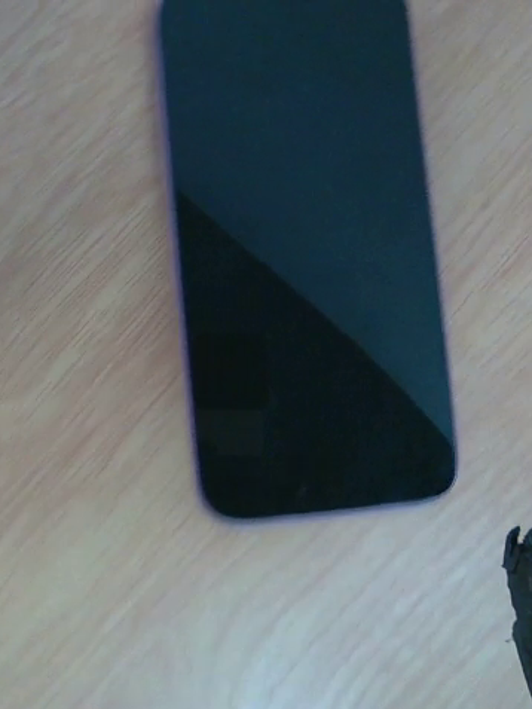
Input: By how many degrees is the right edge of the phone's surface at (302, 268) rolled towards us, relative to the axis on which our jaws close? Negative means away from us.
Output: -1
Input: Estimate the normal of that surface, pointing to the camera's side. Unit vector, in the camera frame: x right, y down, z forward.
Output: x=0.07, y=-0.01, z=-1.00
